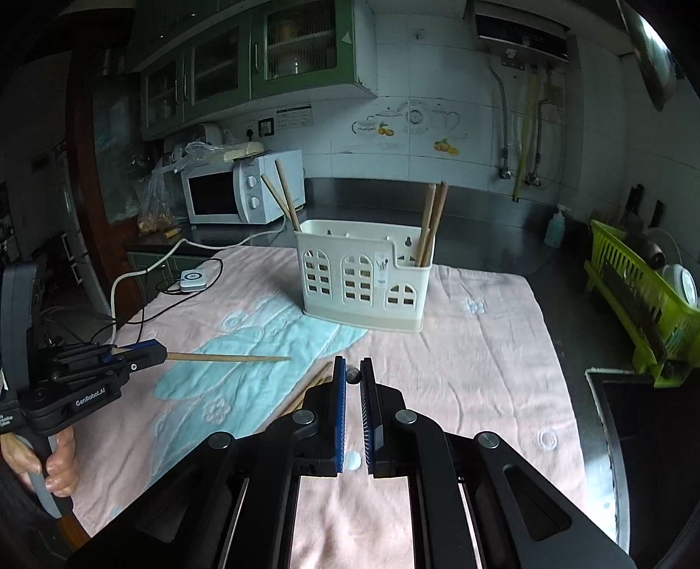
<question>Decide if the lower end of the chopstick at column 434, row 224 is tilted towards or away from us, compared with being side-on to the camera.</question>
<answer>away</answer>
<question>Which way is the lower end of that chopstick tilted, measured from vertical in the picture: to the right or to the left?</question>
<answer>left</answer>
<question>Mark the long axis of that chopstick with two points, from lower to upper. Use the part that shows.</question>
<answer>column 423, row 267 and column 444, row 181</answer>
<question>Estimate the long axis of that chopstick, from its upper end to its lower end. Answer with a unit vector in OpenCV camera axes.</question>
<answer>x=0.07, y=0.52, z=0.85</answer>
